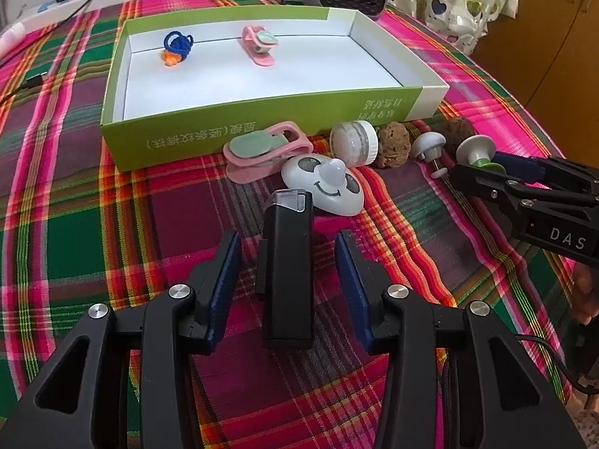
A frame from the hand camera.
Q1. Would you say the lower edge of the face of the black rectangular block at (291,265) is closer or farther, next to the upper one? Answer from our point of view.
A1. Closer.

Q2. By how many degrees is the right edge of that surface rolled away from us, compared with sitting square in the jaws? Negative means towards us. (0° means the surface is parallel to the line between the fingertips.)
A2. 4

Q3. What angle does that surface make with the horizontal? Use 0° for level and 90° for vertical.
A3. 6°.

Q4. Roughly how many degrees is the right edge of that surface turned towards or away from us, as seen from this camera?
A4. 6° away.

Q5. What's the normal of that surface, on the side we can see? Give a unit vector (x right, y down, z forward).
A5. [0.12, -0.38, -0.92]

